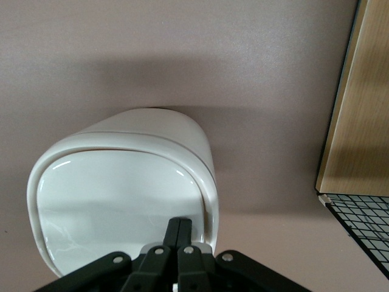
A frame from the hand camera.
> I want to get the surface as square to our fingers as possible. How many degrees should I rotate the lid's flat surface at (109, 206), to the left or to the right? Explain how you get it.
Normal (right, down, forward): (-0.04, 0.33, -0.94)
Fingers: (0.02, -0.13, 0.99)
Result: turn it 2° right
